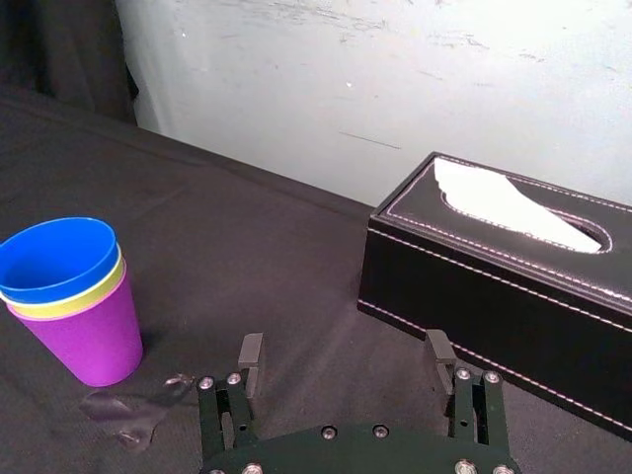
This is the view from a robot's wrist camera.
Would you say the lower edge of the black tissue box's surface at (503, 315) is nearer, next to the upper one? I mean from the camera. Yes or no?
No
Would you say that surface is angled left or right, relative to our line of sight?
Left
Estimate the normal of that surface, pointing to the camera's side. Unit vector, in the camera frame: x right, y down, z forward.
[-0.56, 0.51, -0.65]
